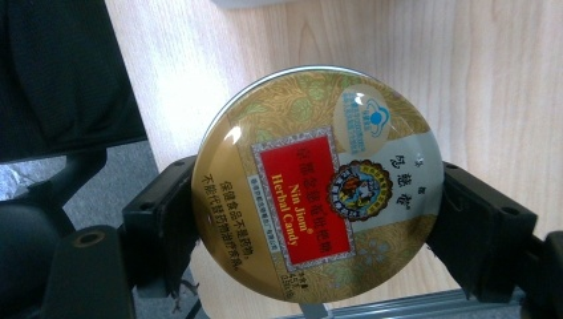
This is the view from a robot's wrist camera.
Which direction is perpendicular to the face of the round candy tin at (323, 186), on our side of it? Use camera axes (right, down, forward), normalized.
x=0.03, y=0.29, z=-0.96

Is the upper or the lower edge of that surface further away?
lower

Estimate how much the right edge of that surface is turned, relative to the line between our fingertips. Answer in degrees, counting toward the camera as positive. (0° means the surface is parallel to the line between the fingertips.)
-1

